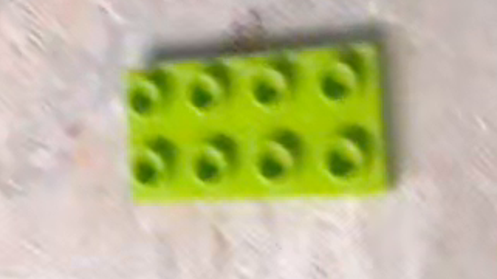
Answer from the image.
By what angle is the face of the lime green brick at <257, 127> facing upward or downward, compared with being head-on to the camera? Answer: downward by 1°
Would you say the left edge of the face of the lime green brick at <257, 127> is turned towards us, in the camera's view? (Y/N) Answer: N
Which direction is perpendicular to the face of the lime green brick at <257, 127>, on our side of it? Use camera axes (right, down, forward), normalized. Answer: (-0.31, 0.02, -0.95)
